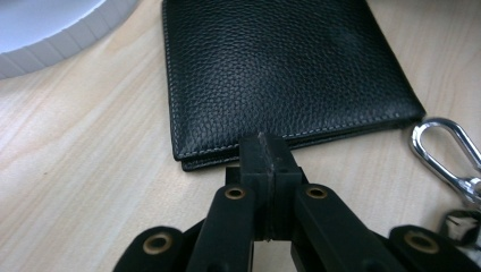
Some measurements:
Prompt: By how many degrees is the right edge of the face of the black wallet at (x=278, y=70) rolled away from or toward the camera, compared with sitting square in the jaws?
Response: toward by 2 degrees

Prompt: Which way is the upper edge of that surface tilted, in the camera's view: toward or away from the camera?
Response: away

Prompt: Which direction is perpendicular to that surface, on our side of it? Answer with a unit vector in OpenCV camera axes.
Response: [-0.03, -0.34, -0.94]

